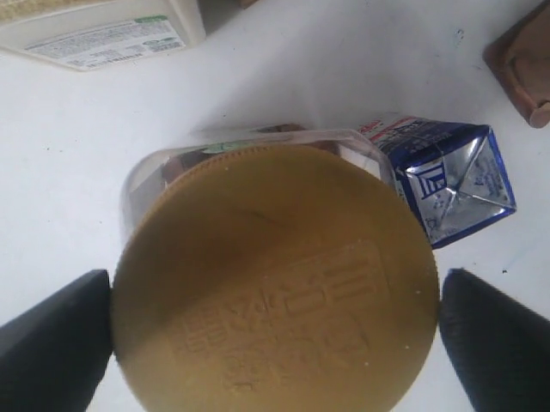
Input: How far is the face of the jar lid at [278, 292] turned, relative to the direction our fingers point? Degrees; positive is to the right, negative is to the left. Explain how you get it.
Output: Normal (right, down, forward): (0.13, 0.21, -0.97)
Fingers: (0.00, -0.39, 0.92)
Result: 7
